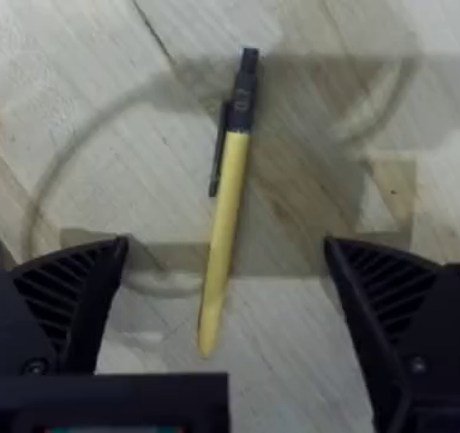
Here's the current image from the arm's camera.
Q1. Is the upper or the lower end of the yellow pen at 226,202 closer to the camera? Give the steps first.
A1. Ends: upper 246,47; lower 206,356
Axis, lower to upper (right, down, forward): [0.12, -0.94, -0.31]
Result: the upper end

